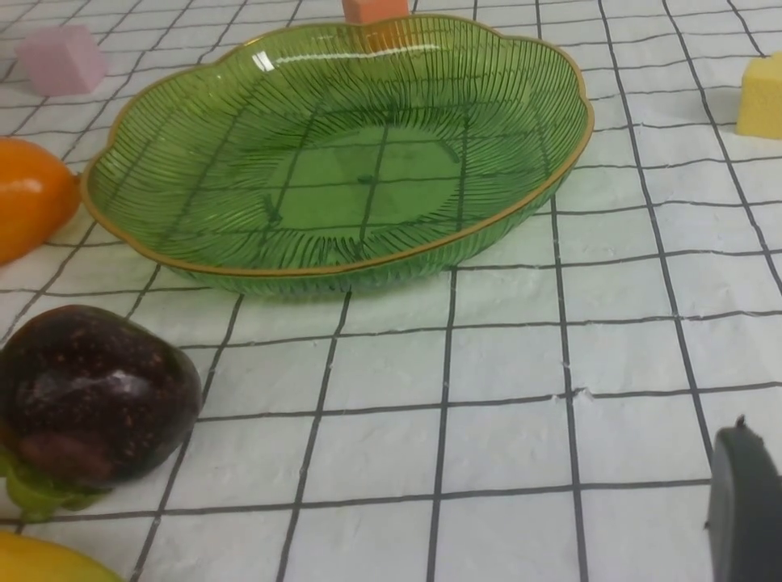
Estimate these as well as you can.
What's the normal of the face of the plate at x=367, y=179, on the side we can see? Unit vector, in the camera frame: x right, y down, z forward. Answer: [-0.18, -0.74, -0.64]
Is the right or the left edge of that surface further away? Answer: left
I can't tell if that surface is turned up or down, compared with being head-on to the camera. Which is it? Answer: up
